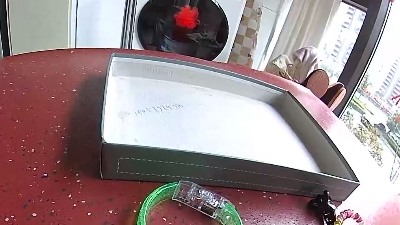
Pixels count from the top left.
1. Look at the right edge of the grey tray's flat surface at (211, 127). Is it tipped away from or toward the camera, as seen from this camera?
away
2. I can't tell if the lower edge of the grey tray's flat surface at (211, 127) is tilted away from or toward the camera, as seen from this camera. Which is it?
toward
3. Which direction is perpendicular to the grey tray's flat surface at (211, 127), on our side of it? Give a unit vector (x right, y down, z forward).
x=0.29, y=-0.84, z=-0.45
